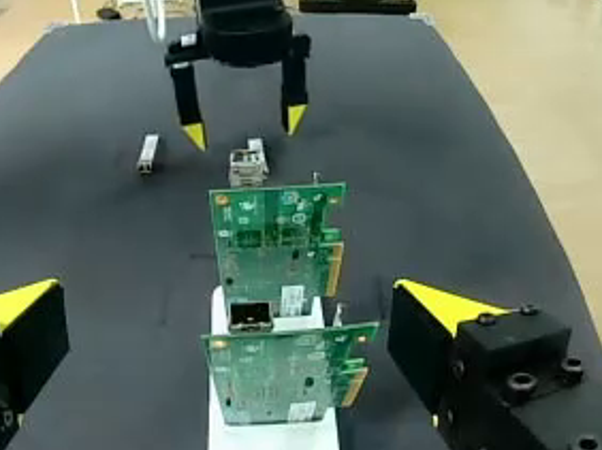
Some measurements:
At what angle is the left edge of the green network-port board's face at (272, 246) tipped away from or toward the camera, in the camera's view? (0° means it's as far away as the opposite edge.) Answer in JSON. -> {"direction": "toward", "degrees": 5}
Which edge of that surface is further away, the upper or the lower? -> the lower edge
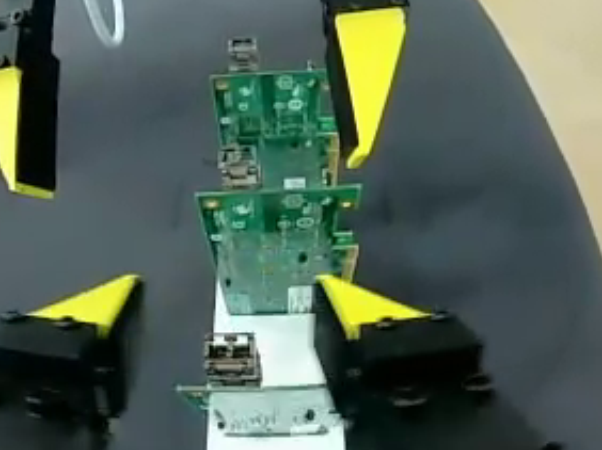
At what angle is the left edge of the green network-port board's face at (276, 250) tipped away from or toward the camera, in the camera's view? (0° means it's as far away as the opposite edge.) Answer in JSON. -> {"direction": "toward", "degrees": 1}
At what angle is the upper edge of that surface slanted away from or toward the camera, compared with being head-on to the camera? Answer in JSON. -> {"direction": "toward", "degrees": 58}
